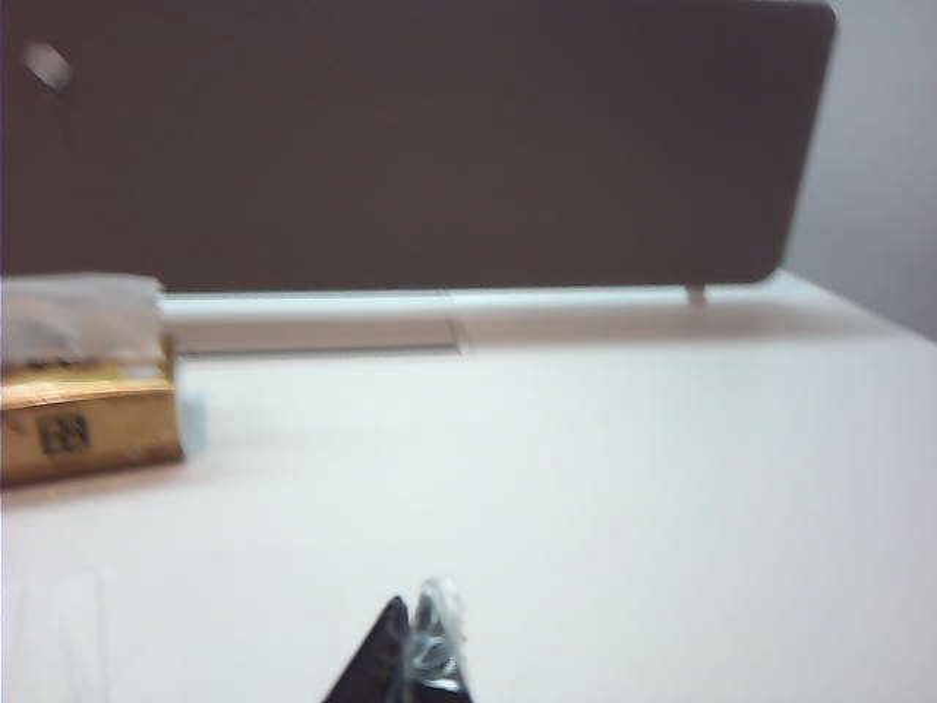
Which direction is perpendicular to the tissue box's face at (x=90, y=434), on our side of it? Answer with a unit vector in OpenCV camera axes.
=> x=0.38, y=0.34, z=-0.86
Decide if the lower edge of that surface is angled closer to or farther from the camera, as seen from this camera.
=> Farther.
